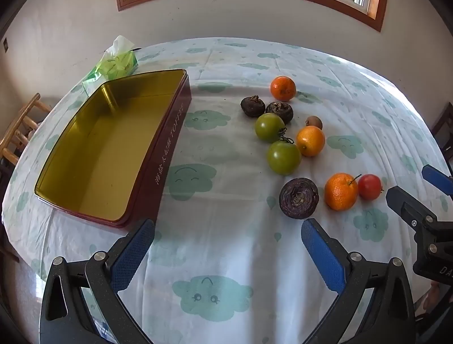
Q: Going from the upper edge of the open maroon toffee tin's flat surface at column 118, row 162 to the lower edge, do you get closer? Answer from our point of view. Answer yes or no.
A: Yes
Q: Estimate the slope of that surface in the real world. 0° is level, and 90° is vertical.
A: 0 deg
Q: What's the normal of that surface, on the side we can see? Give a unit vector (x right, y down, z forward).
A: (0.00, -0.53, -0.85)
